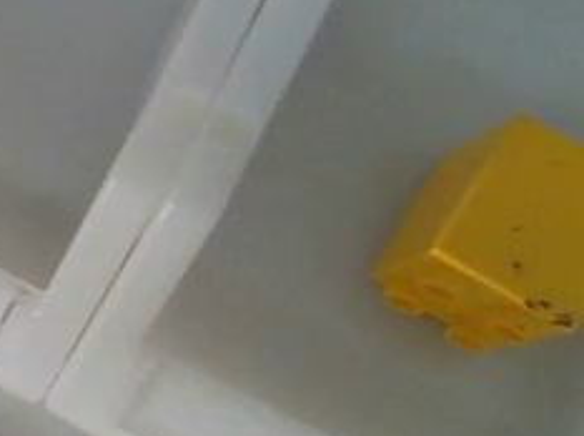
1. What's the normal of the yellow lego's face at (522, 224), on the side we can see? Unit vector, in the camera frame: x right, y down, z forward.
[0.30, -0.27, -0.92]
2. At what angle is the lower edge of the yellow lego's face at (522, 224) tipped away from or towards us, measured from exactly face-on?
17° towards
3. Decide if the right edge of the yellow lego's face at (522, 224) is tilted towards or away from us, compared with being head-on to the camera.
away
